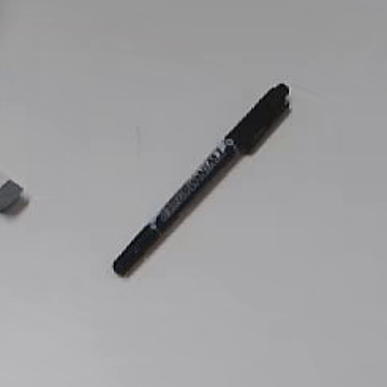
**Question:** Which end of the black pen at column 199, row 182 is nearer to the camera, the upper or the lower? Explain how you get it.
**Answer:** Ends: upper column 288, row 88; lower column 115, row 271
Axis, lower to upper (right, down, forward): [0.62, -0.64, 0.46]
Result: lower

